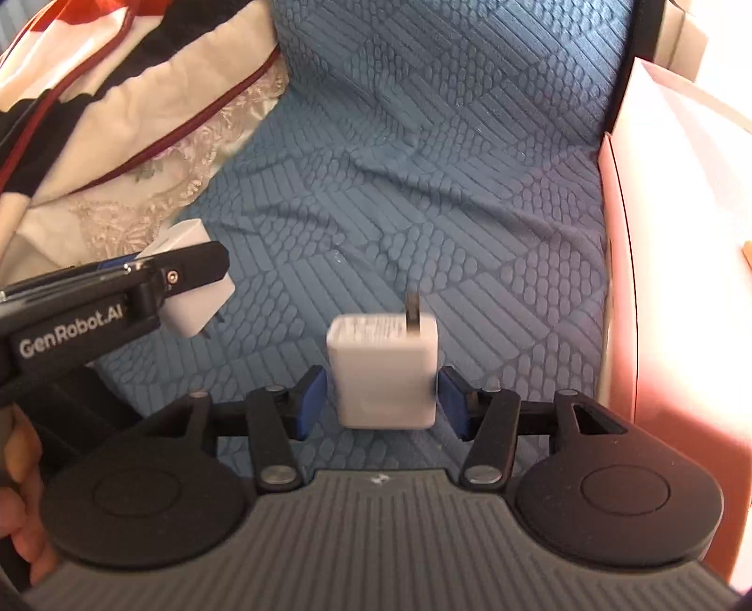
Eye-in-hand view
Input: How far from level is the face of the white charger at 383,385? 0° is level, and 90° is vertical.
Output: 45 degrees
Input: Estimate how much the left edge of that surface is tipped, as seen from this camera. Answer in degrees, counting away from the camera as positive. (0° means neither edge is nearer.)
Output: 4
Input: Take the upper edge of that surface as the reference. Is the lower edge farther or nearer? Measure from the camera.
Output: Farther
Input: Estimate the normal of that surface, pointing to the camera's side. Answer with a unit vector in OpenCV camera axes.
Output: (-0.08, 0.33, -0.94)
